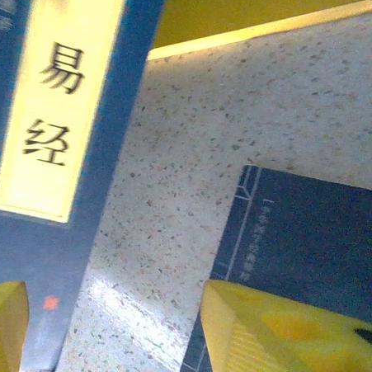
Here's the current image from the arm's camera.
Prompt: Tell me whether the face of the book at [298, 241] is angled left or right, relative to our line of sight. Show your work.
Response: Normal (right, down, forward): (-0.46, -0.17, -0.87)
Result: left

